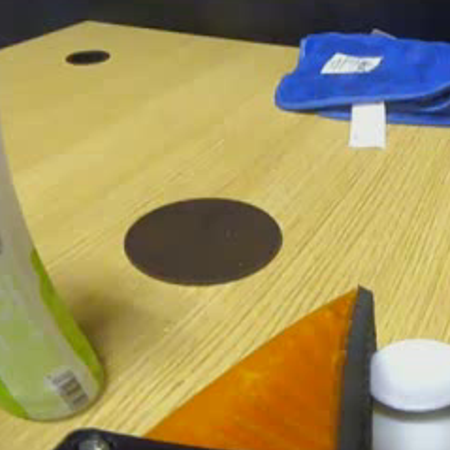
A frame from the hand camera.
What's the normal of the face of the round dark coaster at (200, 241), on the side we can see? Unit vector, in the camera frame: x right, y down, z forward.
[-0.12, -0.80, -0.58]

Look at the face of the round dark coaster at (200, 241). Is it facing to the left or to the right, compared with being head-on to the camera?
to the left

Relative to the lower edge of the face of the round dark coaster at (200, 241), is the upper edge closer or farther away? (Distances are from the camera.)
farther away

